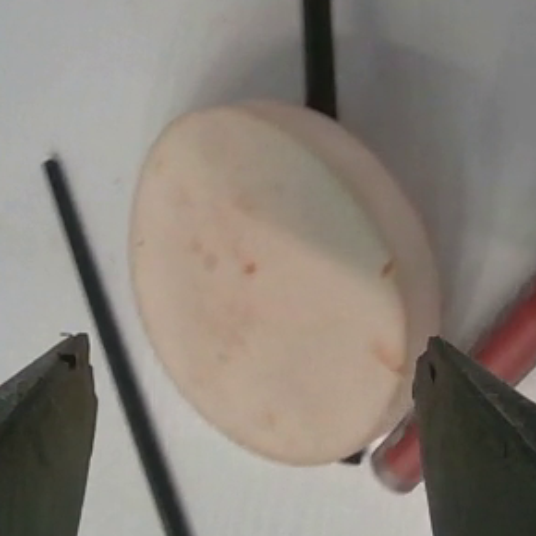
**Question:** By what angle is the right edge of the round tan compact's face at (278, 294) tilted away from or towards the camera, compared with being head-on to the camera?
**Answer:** Towards the camera by 43°.

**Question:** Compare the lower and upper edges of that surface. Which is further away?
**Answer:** The lower edge.

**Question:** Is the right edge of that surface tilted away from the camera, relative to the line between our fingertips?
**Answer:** No.

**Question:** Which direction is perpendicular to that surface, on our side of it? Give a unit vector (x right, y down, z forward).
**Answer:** (-0.65, 0.29, -0.70)

